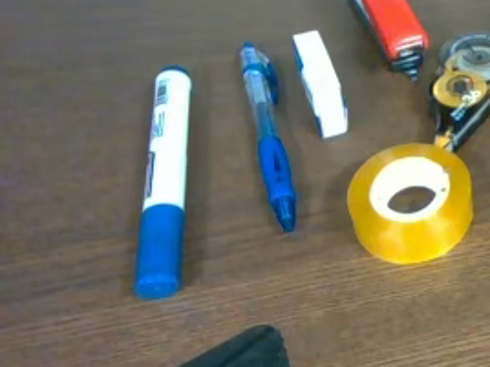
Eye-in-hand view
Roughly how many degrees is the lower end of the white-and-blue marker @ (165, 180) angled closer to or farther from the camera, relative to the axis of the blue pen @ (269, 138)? farther by 4 degrees
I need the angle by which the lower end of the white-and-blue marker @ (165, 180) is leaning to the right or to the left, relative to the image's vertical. left by 4 degrees
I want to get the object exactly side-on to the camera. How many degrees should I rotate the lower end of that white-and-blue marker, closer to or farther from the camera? turn it farther from the camera by 43 degrees
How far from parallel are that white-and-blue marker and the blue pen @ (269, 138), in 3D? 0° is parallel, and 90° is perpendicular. 5 degrees
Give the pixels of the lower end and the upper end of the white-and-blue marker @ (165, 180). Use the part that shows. (157, 297) and (173, 66)
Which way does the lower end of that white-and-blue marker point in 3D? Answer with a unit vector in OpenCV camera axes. (0.04, 0.75, -0.66)
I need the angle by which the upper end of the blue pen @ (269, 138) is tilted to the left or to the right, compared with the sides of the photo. left by 11 degrees
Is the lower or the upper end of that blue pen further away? upper
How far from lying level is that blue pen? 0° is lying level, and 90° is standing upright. 1 degree
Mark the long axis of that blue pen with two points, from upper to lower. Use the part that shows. (251, 42) and (287, 231)
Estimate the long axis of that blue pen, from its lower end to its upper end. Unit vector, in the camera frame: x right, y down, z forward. (-0.10, -0.70, 0.71)
